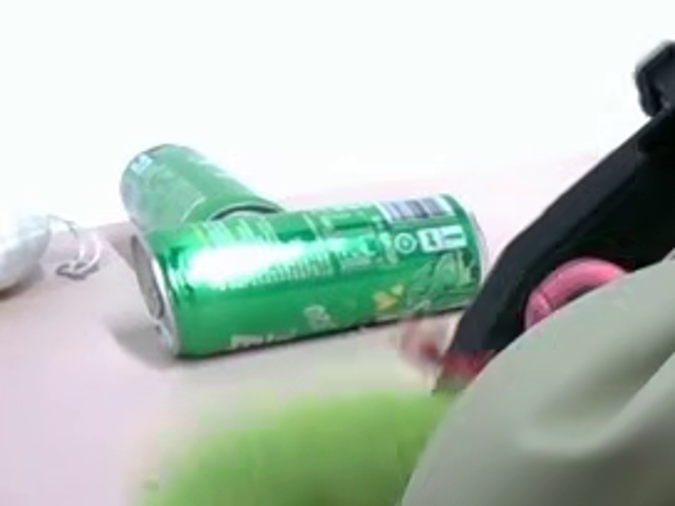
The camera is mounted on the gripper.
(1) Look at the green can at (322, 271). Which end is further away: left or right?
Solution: The right end
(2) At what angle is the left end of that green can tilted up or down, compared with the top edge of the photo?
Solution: Down by 9°
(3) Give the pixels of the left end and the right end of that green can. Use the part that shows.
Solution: (144, 299) and (482, 245)
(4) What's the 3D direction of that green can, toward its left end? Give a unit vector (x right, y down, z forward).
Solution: [-0.92, 0.19, -0.33]
